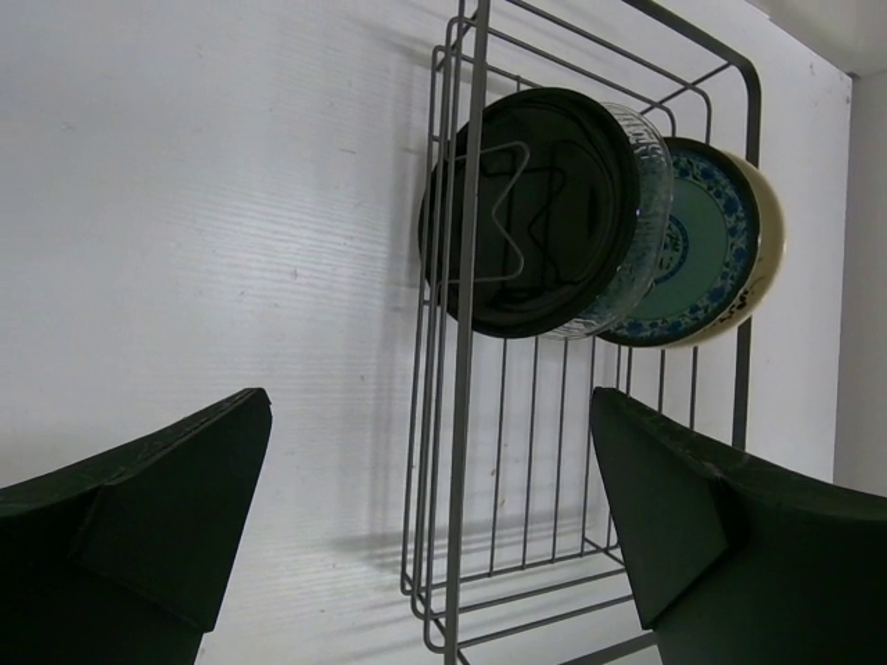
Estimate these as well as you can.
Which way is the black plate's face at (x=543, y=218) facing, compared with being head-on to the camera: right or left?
Left.

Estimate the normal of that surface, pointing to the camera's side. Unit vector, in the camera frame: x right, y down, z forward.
[-0.53, -0.06, -0.85]

